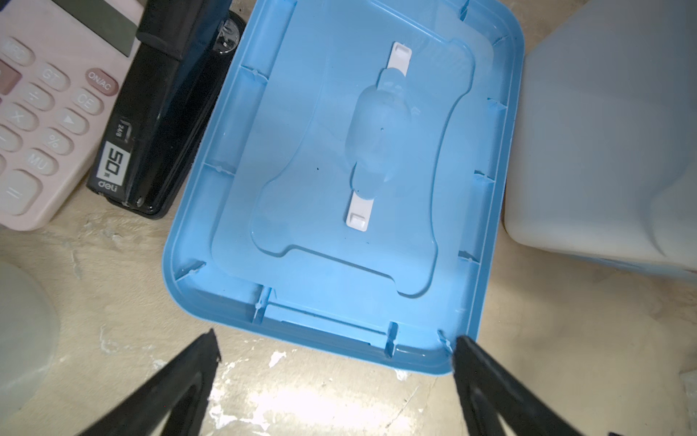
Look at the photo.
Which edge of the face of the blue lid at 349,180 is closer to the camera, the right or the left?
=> left
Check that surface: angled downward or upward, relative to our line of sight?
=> up
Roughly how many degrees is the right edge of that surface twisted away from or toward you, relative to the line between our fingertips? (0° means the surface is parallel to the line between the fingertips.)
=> 13 deg away
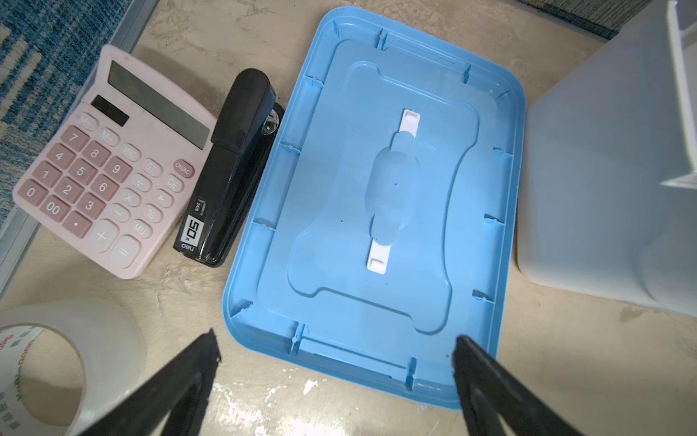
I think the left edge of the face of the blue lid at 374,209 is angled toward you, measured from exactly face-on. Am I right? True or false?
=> true
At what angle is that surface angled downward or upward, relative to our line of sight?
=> 12 deg up
